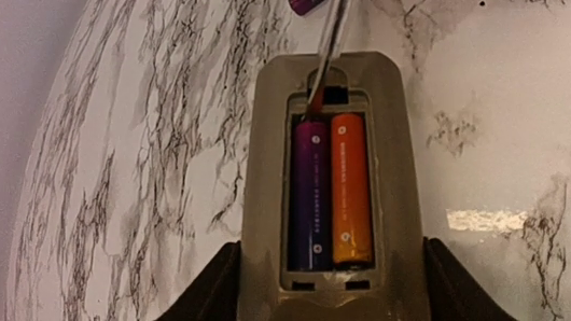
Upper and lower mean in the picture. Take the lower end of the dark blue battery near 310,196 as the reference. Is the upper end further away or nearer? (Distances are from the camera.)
Further away
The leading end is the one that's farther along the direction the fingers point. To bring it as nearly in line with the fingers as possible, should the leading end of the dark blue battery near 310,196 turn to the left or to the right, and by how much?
Turn it to the left by 1°
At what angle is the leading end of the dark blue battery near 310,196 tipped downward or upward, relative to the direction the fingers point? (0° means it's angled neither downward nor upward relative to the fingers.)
Upward by 30°
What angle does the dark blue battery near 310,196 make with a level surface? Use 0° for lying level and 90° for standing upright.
6°
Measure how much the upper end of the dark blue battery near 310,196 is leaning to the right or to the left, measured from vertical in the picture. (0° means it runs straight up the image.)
To the right by 1°
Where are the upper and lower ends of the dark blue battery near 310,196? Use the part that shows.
312,121 and 309,270
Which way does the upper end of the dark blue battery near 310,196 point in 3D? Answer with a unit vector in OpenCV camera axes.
x=0.06, y=-0.93, z=0.37
